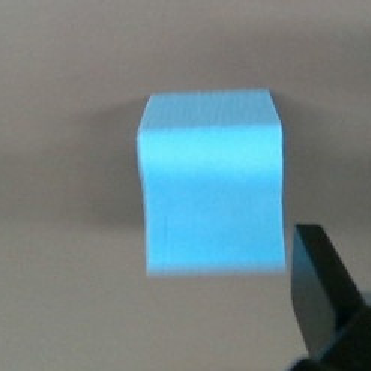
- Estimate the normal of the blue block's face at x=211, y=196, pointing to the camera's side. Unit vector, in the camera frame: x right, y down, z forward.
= (-0.02, 0.42, -0.91)
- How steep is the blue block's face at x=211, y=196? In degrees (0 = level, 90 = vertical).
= 1 degree
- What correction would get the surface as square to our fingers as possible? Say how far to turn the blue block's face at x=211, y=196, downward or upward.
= turn it up by 3 degrees
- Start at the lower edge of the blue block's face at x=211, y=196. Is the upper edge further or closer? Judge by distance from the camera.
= closer
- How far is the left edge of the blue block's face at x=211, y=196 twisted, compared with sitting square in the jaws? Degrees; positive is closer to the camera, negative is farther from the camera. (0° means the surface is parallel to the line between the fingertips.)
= -3
